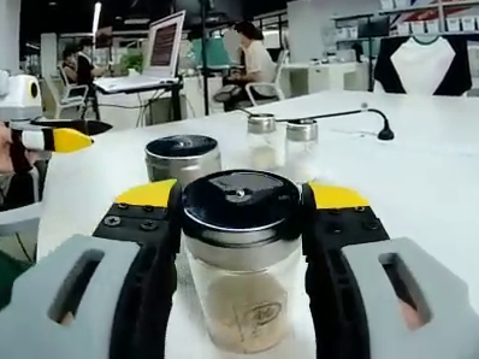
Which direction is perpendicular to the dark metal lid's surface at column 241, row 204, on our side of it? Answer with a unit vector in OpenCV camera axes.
x=0.01, y=-0.83, z=-0.56
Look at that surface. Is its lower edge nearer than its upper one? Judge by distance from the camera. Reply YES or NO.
YES
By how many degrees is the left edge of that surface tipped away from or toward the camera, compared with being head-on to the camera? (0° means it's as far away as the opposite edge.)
1 deg toward the camera
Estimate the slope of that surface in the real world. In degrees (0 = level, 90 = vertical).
8 deg
